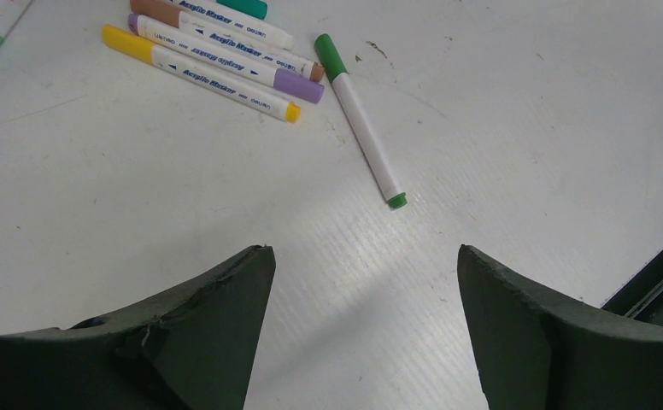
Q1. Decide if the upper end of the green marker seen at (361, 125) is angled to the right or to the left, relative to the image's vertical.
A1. Left

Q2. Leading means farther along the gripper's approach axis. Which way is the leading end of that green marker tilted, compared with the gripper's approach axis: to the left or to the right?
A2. Left

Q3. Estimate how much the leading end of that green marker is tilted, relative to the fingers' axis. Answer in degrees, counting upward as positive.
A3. 34

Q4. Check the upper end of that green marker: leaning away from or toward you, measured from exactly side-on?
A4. Away

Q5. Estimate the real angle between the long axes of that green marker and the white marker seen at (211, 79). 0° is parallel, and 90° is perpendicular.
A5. 44 degrees

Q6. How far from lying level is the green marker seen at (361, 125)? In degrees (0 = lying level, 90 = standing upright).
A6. 1 degree

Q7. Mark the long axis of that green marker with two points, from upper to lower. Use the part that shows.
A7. (319, 35) and (398, 208)

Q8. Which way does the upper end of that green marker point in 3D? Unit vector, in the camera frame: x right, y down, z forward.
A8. [-0.40, -0.91, 0.13]

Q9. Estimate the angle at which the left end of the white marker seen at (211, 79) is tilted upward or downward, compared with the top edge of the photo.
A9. Up by 23 degrees

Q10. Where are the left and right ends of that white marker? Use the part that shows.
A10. (102, 31) and (298, 116)

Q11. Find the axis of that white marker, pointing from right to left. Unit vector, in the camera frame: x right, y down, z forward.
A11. [-0.92, -0.39, 0.01]

